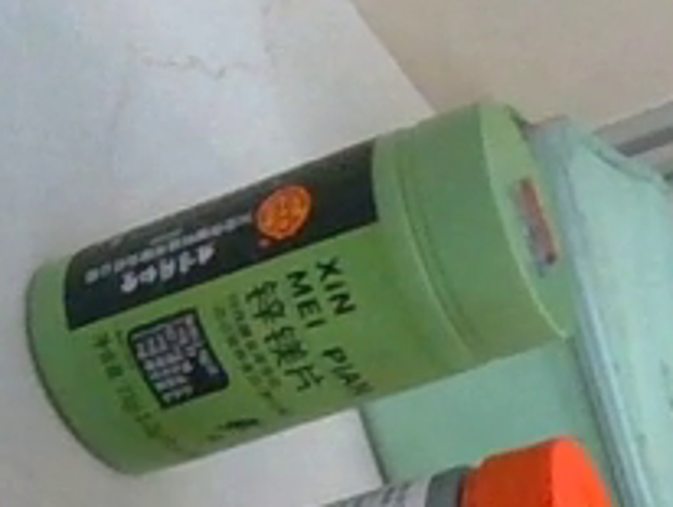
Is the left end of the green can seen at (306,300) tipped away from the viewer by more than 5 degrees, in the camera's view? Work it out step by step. Ends: left (48,393); right (553,213)
Axis, right to left (right, down, forward): (-0.88, 0.34, 0.33)
Result: Yes
